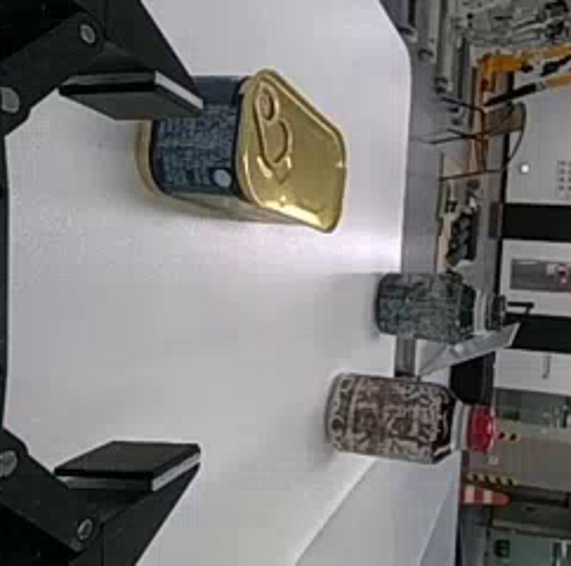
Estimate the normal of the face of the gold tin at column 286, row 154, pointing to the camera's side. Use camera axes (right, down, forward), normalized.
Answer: x=0.86, y=0.07, z=-0.50
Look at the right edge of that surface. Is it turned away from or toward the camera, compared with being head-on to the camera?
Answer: away
